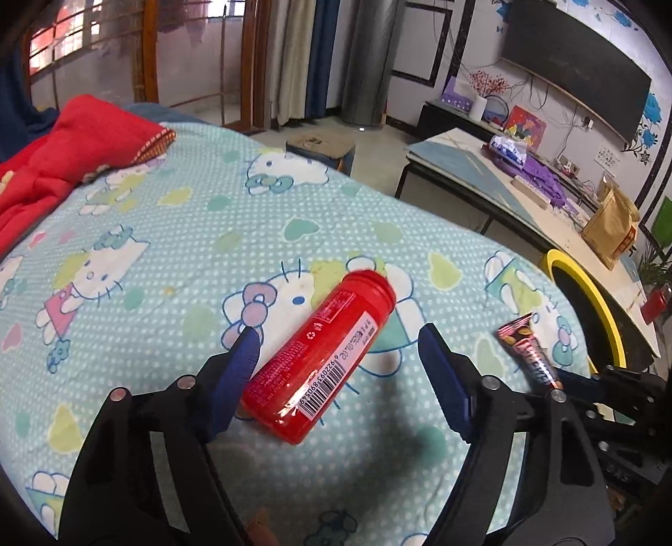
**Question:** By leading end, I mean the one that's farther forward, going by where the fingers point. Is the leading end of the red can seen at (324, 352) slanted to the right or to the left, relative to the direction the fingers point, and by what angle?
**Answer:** Right by 34 degrees.

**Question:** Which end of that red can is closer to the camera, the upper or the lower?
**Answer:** Lower.

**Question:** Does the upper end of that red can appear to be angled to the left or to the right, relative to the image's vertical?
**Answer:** Right.

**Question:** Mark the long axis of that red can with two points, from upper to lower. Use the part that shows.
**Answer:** (379, 273) and (266, 427)

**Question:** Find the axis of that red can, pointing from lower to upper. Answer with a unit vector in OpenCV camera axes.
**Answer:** x=0.51, y=-0.59, z=0.62

